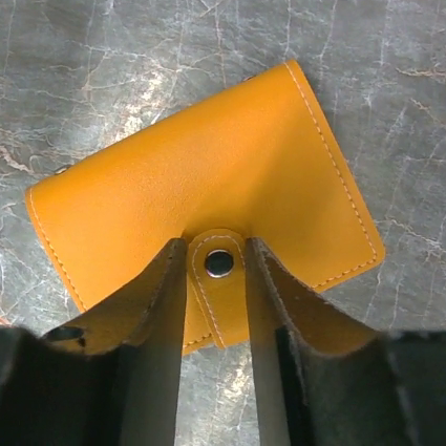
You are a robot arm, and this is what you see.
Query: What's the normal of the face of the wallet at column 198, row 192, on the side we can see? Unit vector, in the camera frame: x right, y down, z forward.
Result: x=-0.04, y=0.18, z=-0.98
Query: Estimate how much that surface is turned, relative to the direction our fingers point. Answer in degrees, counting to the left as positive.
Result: 4
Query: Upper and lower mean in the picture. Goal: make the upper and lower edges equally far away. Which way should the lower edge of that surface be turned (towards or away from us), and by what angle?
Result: turn it towards us by 7°
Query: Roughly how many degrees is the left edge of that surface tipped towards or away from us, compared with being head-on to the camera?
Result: away by 6°
